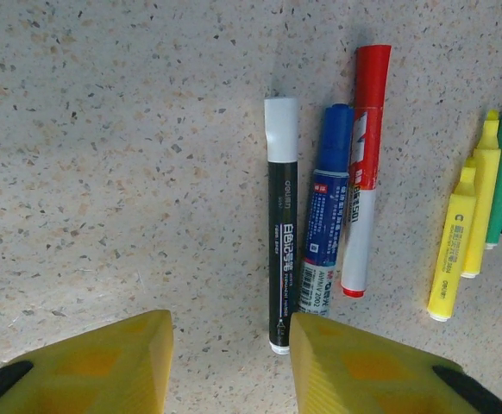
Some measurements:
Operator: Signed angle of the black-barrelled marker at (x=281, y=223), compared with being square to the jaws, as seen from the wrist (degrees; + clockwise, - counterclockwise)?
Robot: -2
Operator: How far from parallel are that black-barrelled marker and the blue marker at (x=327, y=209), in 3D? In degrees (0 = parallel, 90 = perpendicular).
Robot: 9°
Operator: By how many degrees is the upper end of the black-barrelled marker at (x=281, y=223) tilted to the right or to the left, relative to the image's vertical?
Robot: 0°
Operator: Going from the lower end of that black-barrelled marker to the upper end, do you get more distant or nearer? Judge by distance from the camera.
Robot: Nearer
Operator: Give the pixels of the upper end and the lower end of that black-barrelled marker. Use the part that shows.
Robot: (x=282, y=96) and (x=280, y=354)
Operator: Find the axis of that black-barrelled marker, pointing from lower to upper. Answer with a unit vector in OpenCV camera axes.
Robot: [-0.02, -0.96, -0.28]
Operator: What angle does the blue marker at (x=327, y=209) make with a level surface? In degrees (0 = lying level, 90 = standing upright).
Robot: 4°
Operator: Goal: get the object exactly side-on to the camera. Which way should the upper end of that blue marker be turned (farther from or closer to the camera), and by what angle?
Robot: Turn it farther from the camera by 10°
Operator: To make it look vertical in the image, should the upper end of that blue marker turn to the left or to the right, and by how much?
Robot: Turn it to the left by 7°
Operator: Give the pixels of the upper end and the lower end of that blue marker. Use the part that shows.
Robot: (x=339, y=103) and (x=314, y=314)
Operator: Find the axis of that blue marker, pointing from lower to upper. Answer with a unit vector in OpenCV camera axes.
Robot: [0.08, -0.98, -0.17]
